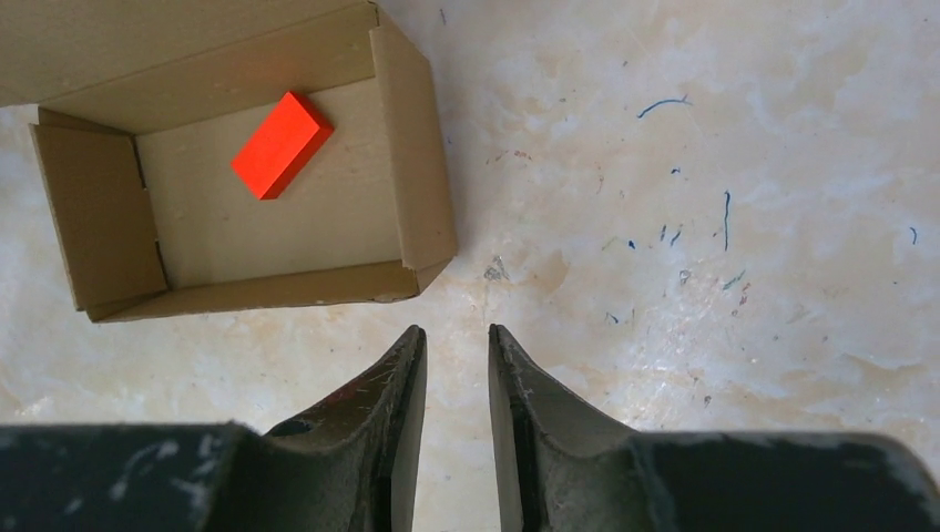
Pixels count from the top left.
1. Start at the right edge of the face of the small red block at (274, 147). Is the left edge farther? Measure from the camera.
yes
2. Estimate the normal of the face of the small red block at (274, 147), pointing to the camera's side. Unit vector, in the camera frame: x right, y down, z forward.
(-0.25, 0.15, -0.95)
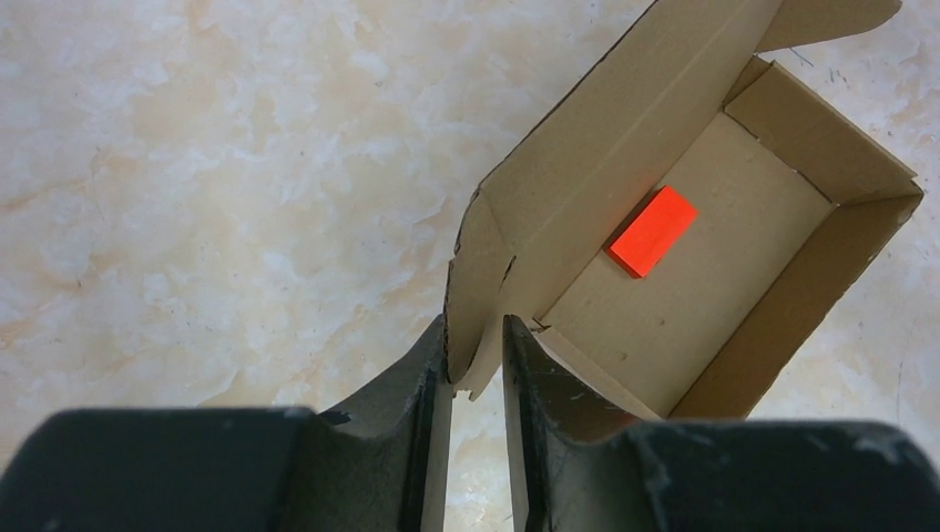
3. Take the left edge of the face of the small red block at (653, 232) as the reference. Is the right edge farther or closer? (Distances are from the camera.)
farther
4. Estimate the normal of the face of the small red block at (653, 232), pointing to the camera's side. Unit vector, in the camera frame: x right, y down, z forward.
(0.11, -0.05, -0.99)
